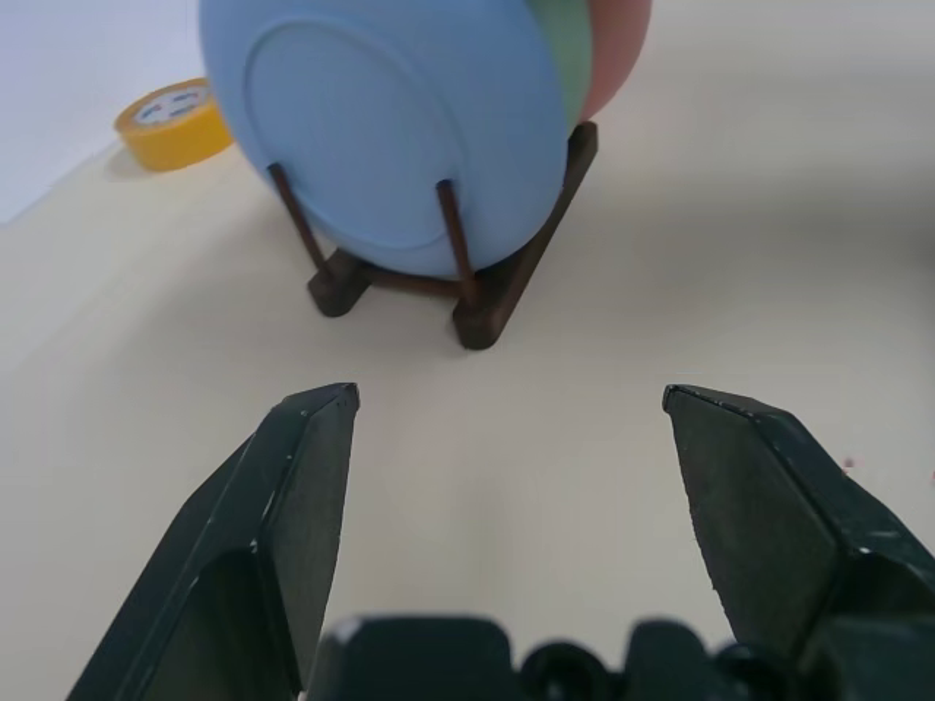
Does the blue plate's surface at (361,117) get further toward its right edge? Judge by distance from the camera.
No
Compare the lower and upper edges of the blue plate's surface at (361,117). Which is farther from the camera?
The lower edge
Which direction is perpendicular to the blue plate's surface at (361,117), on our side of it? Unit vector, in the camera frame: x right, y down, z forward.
(-0.37, 0.74, -0.56)
